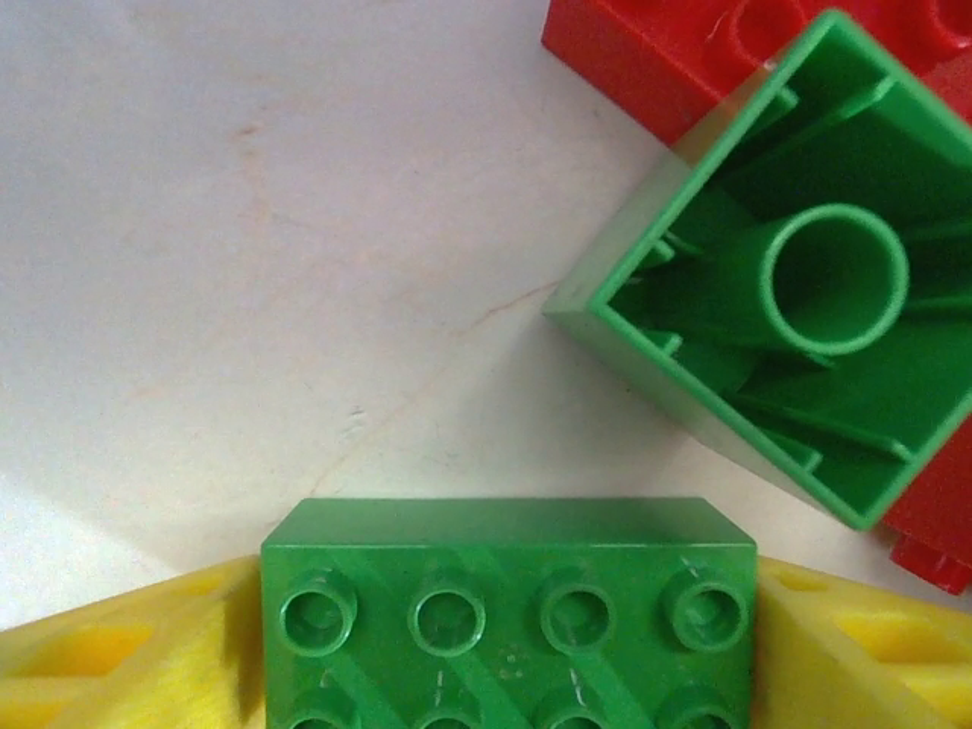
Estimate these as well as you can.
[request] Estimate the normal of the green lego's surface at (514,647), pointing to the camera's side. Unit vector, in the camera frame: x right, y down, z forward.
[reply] (0.01, 0.04, -1.00)
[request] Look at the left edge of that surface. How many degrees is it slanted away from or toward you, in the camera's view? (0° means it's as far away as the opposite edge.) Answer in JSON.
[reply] {"direction": "toward", "degrees": 3}
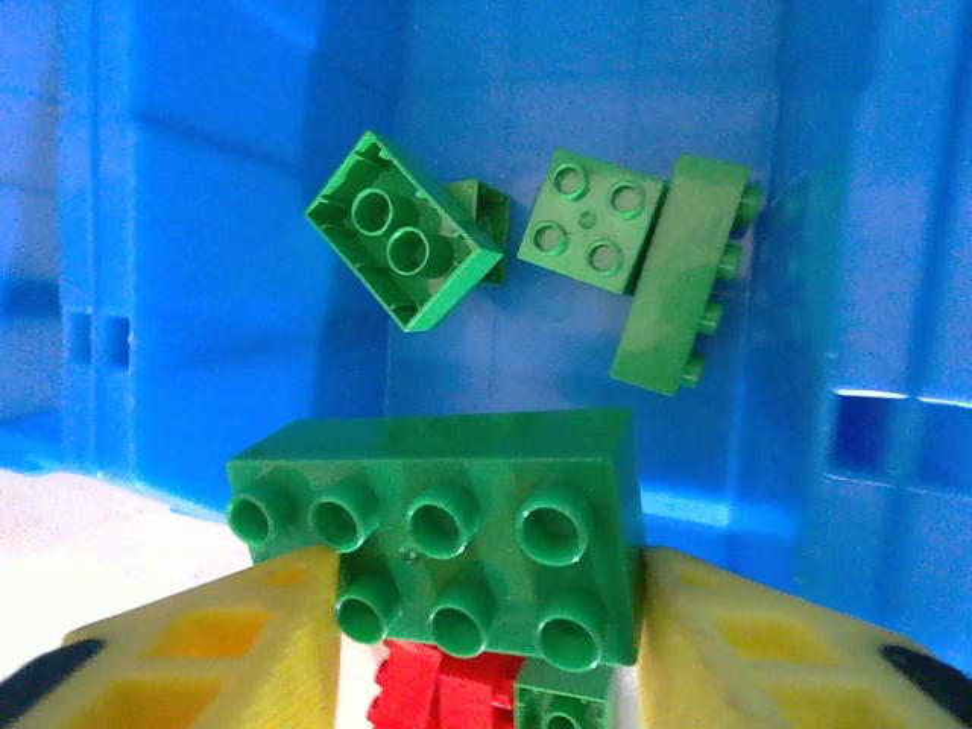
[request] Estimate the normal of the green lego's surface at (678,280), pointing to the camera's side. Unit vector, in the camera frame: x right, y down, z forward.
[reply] (-0.32, 0.11, -0.94)
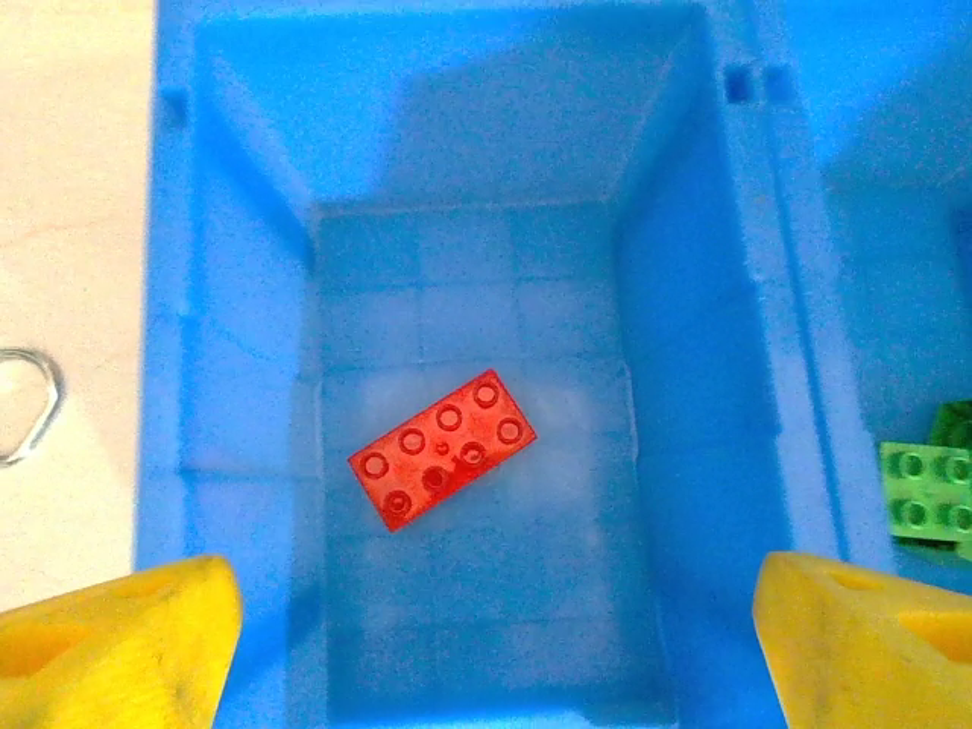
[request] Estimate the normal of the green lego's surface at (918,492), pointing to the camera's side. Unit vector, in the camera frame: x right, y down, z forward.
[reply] (0.06, -0.18, -0.98)
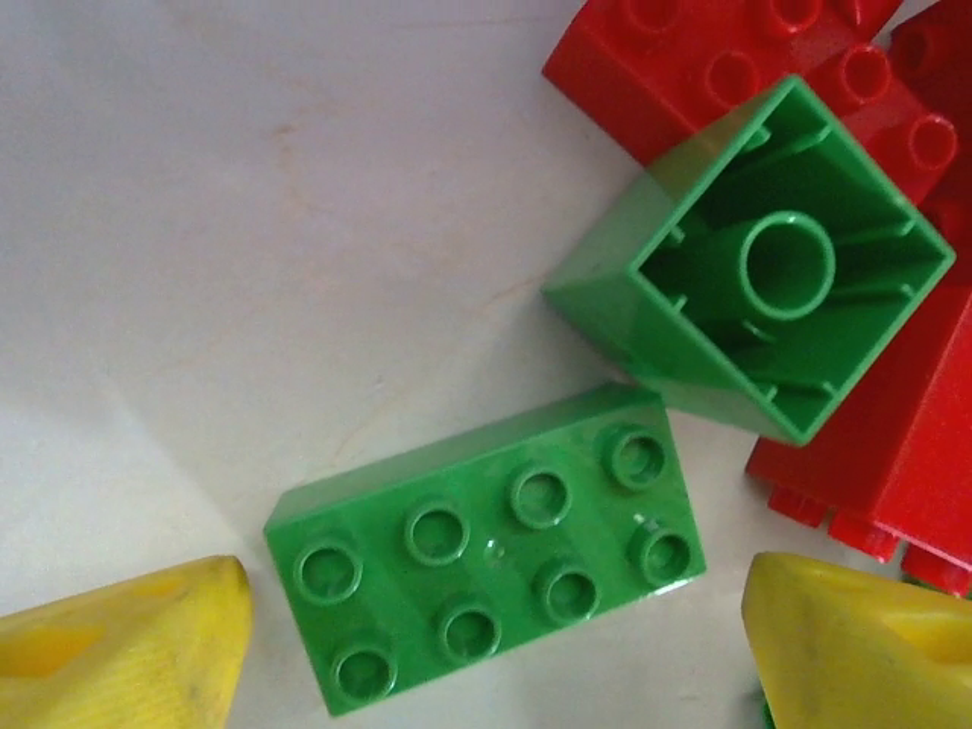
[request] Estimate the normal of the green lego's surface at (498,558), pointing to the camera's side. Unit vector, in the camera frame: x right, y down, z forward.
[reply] (0.14, 0.04, -0.99)
